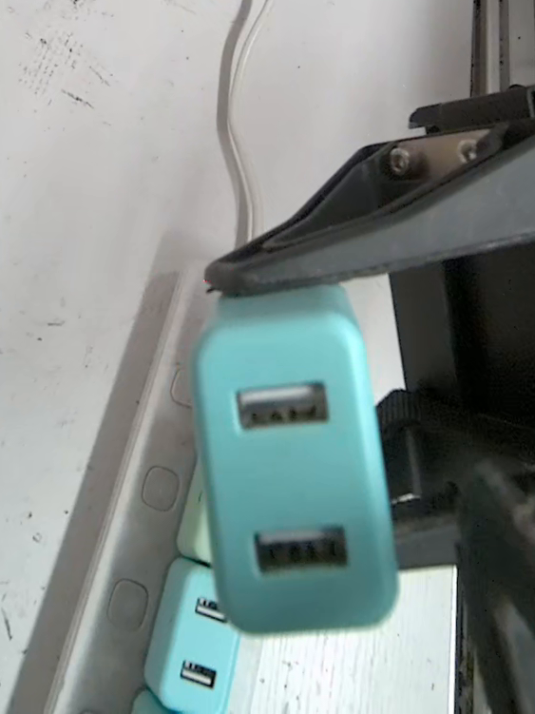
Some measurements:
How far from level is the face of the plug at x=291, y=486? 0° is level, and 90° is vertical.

30 degrees.

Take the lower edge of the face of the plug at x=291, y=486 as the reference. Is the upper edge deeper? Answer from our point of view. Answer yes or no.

No.

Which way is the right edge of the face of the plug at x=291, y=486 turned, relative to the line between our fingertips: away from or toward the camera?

Toward.

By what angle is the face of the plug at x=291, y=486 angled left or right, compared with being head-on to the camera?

Left by 2 degrees.

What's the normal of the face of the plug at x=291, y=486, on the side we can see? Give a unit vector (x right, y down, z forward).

[-0.06, 0.25, -0.97]

